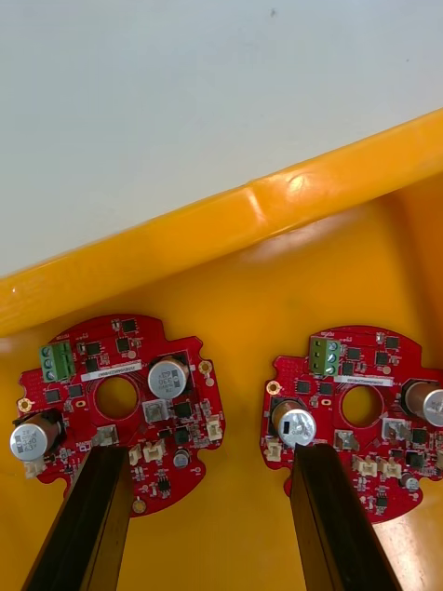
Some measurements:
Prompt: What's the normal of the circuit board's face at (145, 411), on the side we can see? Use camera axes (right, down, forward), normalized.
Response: x=0.01, y=-0.02, z=-1.00

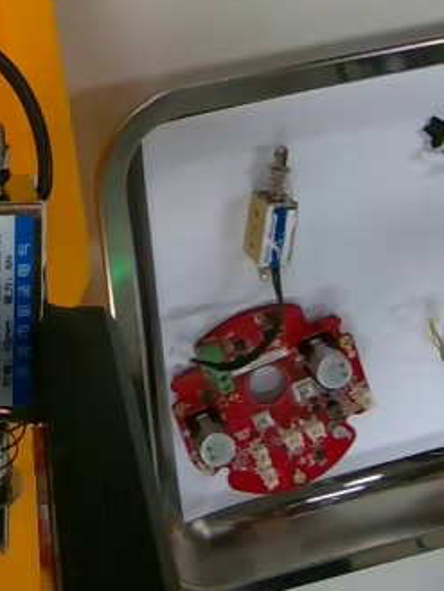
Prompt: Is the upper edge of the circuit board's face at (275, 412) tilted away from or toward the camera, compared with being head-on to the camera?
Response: Toward

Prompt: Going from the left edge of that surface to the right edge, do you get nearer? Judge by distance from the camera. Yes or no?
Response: No

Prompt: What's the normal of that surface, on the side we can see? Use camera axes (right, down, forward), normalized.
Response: x=0.34, y=0.41, z=-0.85

